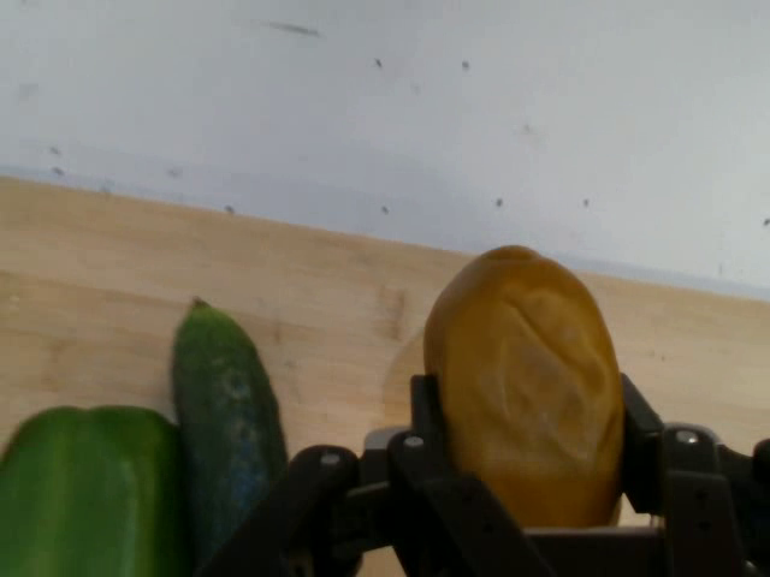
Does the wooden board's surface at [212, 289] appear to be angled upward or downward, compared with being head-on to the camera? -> Up
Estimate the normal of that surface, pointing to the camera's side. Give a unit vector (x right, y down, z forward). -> (-0.06, -0.27, -0.96)
